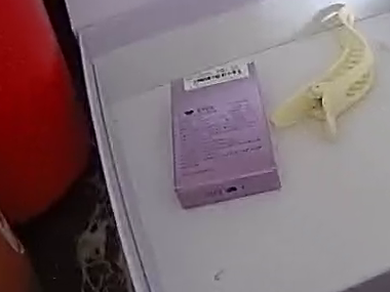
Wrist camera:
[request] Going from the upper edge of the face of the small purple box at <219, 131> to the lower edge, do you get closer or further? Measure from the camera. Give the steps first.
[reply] Normal (right, down, forward): x=-0.22, y=-0.71, z=-0.67
Result: closer
